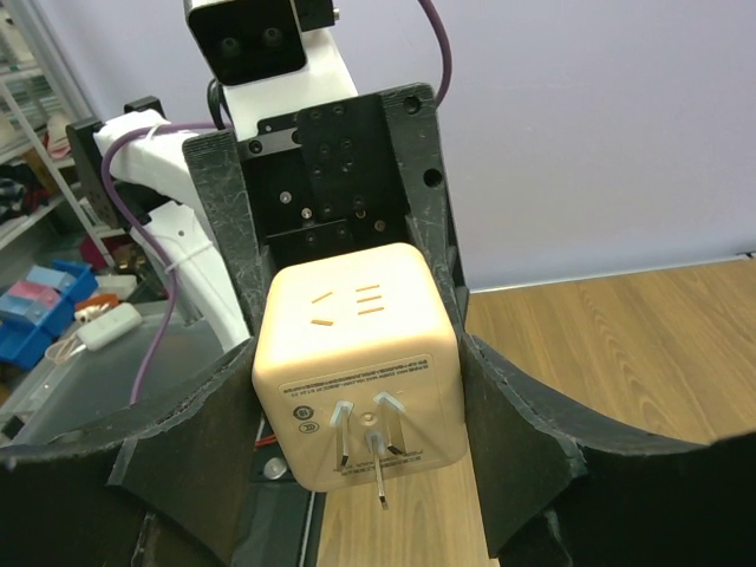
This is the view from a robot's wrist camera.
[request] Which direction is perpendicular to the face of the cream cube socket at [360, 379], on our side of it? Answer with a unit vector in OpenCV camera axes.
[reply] (0.08, 0.40, -0.91)
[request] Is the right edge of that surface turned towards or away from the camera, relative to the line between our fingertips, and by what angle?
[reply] 5° away
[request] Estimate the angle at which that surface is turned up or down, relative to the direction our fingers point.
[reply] 26° up
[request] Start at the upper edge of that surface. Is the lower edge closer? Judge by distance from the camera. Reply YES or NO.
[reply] NO
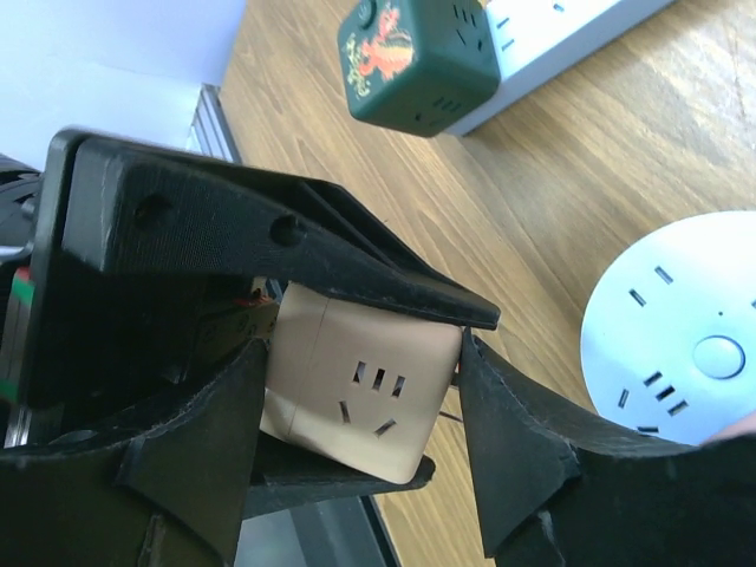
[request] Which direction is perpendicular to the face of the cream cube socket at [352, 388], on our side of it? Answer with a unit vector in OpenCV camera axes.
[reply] (-0.12, 0.07, -0.99)
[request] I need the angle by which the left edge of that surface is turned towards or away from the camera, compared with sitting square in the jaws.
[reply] 6° away
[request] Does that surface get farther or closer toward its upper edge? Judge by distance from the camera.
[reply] closer
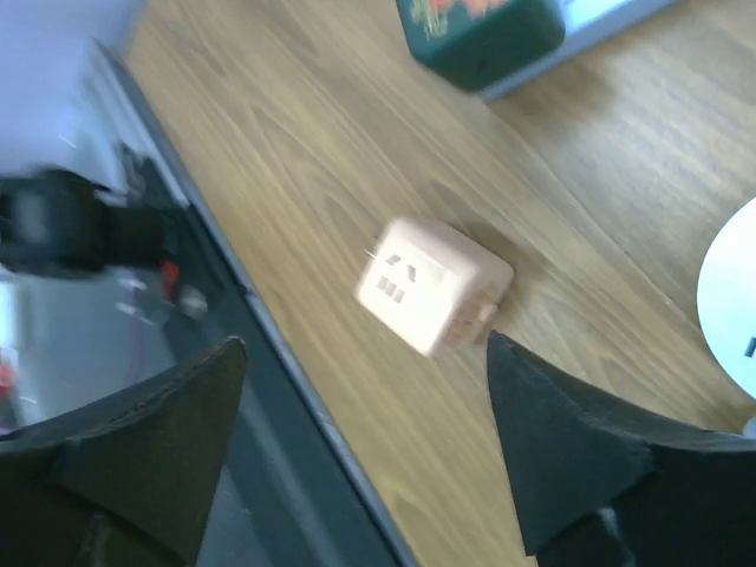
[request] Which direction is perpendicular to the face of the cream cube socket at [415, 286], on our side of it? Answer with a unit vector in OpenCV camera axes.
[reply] (-0.58, 0.02, -0.81)
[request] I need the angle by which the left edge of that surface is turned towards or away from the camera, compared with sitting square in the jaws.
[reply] 35° away
